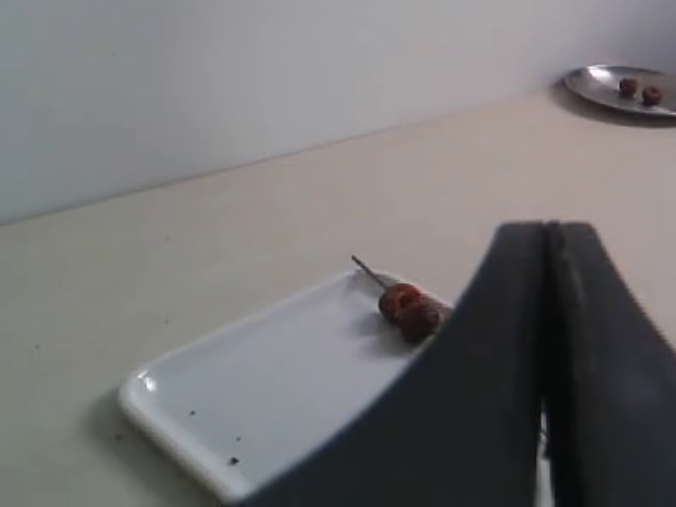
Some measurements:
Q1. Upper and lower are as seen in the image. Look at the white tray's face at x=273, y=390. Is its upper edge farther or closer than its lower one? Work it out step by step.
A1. Normal (right, down, forward): x=-0.01, y=-0.88, z=-0.47
Result: Farther.

